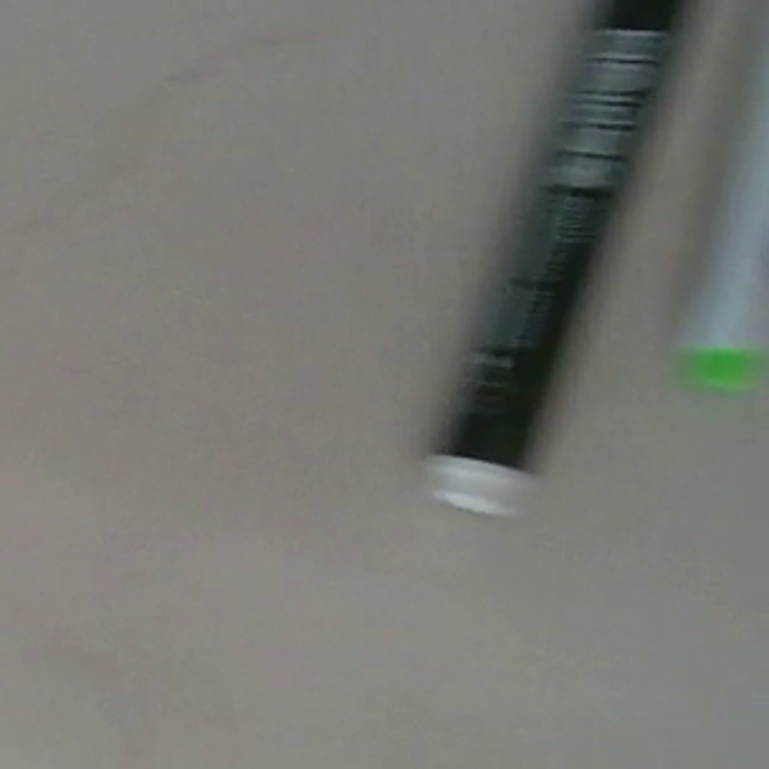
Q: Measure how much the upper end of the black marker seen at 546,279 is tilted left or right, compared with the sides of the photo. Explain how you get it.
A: Ends: upper 648,0; lower 465,508
Result: right by 20 degrees
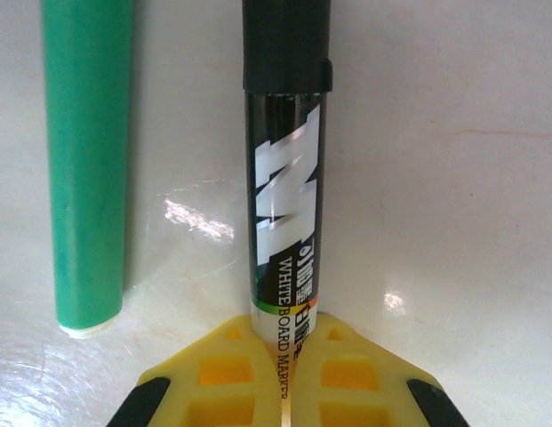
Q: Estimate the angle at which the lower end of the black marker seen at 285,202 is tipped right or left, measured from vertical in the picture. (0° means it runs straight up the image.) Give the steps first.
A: Ends: lower 285,398; upper 286,0
Result: 0 degrees
